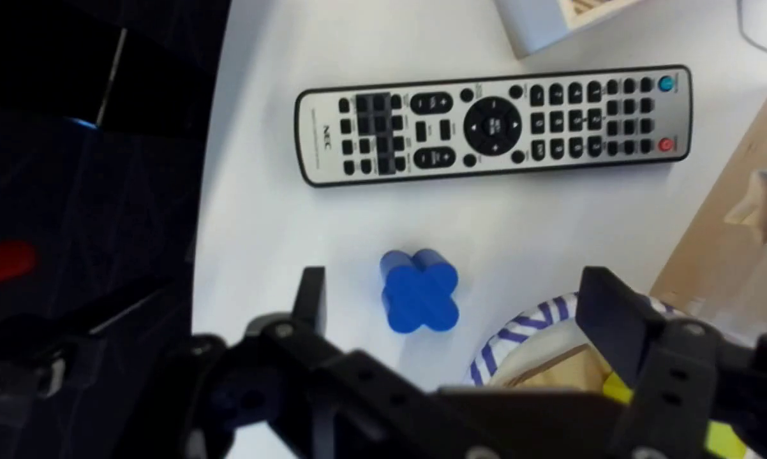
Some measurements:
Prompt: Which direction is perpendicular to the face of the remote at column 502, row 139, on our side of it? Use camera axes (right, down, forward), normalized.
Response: [0.09, 0.13, -0.99]

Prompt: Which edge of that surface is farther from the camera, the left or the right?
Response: right

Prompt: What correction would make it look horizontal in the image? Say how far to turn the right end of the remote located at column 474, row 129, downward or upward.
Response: turn it 4 deg down

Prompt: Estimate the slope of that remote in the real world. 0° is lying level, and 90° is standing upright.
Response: 0 deg

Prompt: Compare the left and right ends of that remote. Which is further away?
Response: right

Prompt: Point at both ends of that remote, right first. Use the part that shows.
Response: column 692, row 112 and column 295, row 142

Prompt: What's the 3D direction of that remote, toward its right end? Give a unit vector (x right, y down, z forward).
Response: [0.99, -0.08, 0.08]

